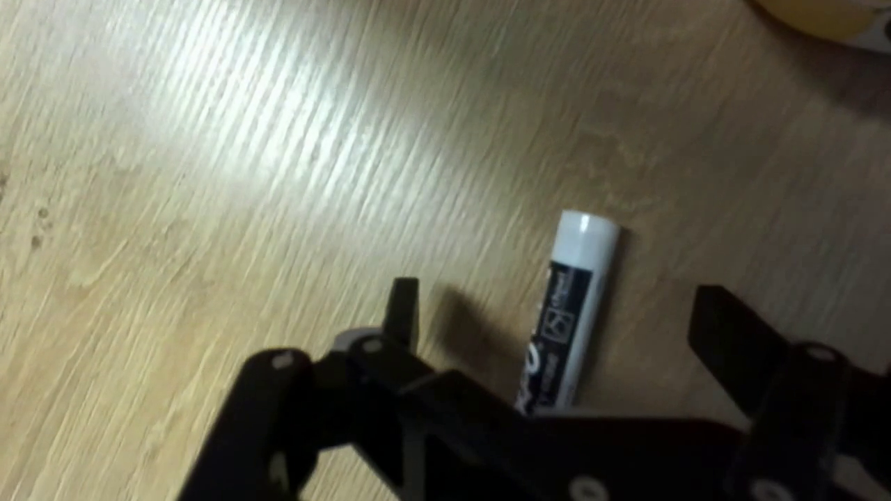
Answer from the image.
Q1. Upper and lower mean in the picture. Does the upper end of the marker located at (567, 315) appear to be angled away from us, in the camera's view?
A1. no

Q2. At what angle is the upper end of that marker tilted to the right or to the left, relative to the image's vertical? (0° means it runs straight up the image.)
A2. right by 13 deg

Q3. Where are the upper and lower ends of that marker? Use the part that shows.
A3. (591, 214) and (542, 419)

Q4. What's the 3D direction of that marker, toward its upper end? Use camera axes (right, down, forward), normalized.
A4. [0.21, -0.97, -0.09]

